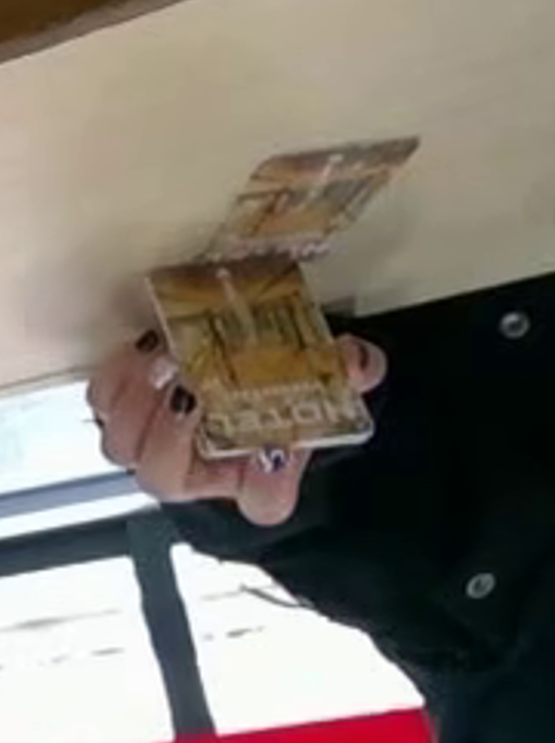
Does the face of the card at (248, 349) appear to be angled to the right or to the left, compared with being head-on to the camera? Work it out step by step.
Normal (right, down, forward): [0.31, -0.61, -0.73]
Result: Right
